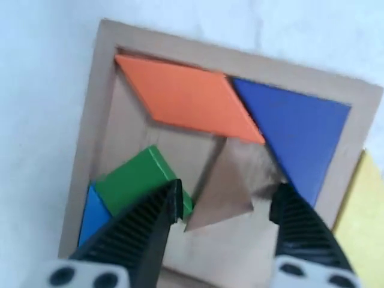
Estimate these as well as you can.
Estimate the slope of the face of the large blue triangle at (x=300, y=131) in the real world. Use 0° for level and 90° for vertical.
2°.
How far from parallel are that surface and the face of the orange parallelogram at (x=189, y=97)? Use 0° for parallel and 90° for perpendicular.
5°.
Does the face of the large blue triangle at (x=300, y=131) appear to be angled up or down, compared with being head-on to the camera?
Down.
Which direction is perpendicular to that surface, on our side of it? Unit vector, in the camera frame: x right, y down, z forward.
x=-0.17, y=0.21, z=-0.96
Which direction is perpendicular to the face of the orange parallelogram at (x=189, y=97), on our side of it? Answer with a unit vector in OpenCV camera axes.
x=-0.21, y=0.28, z=-0.94
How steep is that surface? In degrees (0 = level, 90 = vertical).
5°.
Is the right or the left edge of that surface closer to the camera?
Right.
